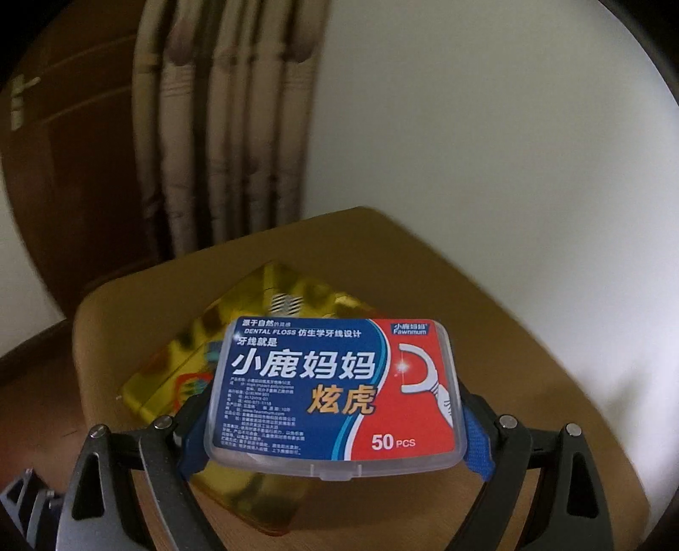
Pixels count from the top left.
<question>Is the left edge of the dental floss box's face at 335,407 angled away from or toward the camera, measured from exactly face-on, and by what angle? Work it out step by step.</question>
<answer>Normal (right, down, forward): (0.03, -0.68, -0.73)
Result: Toward by 1 deg</answer>
